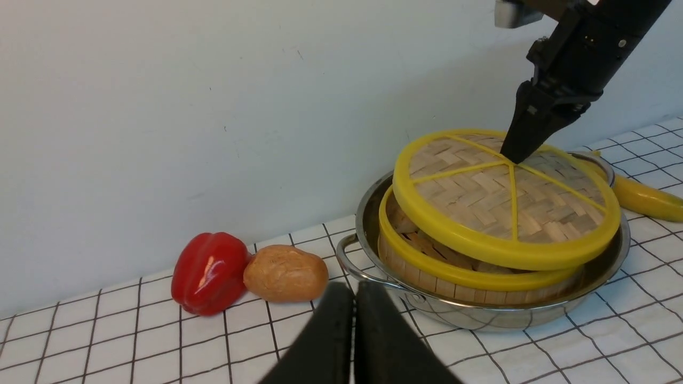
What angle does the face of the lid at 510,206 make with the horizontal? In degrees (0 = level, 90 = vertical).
10 degrees.
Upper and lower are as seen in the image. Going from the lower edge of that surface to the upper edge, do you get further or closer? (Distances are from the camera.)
Further.
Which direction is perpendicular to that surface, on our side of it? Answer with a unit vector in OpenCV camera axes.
(0.04, -0.77, -0.63)
